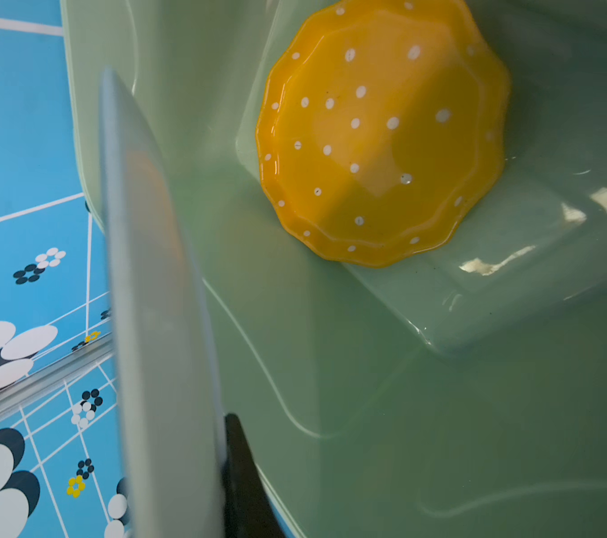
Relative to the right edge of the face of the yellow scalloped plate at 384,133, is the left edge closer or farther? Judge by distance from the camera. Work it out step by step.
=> Normal (right, down, forward): x=-0.59, y=0.39, z=-0.71
Result: Farther
